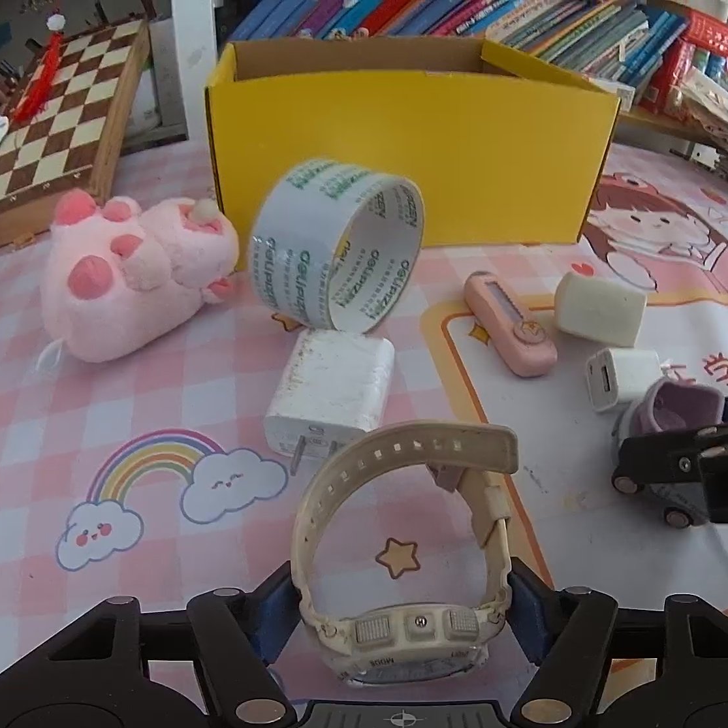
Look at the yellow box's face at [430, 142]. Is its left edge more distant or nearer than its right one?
Nearer
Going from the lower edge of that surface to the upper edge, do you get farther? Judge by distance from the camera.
No
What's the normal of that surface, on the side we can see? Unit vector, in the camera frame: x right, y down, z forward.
x=0.21, y=0.71, z=-0.67
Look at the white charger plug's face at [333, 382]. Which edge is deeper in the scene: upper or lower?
Upper
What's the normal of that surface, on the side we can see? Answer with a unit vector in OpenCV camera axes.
x=0.02, y=-0.70, z=-0.71
